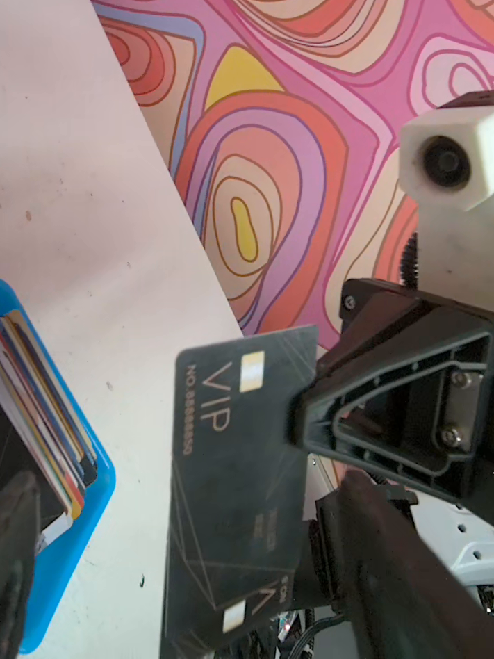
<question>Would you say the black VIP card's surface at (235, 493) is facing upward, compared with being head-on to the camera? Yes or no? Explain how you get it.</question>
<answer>Normal (right, down, forward): [0.59, 0.31, -0.75]
Result: no</answer>
